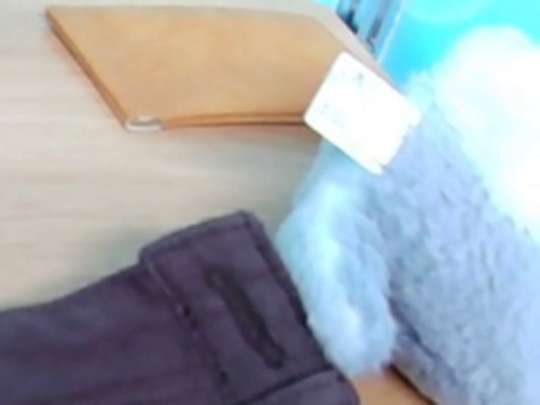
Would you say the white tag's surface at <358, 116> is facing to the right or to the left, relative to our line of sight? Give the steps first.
Normal (right, down, forward): [0.14, 0.36, -0.92]
Result: Right.
